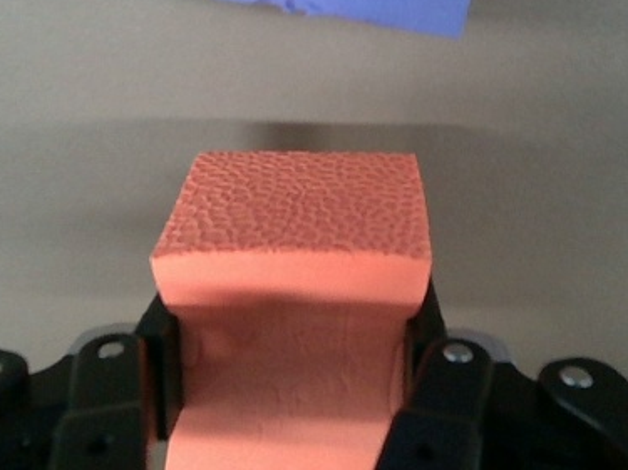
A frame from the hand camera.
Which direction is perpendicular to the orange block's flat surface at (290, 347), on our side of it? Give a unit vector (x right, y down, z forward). [-0.01, 0.48, -0.88]
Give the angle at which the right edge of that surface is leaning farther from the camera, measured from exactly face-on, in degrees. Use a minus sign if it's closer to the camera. -3
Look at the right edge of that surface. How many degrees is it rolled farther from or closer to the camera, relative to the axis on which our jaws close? 1° farther
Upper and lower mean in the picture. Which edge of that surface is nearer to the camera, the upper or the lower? Upper
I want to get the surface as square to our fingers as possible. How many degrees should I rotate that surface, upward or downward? Turn it 10° up
